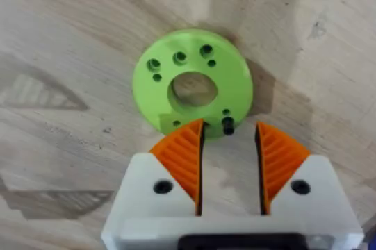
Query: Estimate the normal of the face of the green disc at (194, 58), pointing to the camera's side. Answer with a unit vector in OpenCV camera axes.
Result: (-0.10, 0.53, -0.84)
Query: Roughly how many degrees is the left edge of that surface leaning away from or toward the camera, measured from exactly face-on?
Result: away from the camera by 5 degrees
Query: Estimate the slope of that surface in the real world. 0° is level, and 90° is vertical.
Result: 0 degrees
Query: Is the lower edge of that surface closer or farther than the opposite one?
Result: farther
